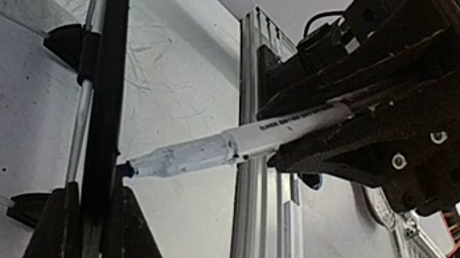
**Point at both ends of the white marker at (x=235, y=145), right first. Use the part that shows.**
(x=349, y=107) and (x=119, y=174)

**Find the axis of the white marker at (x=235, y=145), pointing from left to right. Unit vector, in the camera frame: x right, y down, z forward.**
(0.83, -0.21, 0.52)

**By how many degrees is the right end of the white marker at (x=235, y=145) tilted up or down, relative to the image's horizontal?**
16° up

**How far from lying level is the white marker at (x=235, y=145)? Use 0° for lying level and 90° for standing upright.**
29°

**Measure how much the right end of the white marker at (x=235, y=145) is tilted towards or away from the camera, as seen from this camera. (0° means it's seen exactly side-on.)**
34° away

